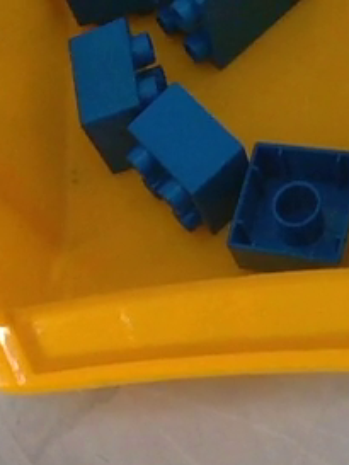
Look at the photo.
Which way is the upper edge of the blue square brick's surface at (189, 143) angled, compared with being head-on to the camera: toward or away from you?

Away.

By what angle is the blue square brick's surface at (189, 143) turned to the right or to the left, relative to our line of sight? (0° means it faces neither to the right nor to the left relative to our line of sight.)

Left by 16°.

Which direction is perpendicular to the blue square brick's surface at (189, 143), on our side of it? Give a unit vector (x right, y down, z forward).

x=-0.26, y=-0.37, z=-0.89

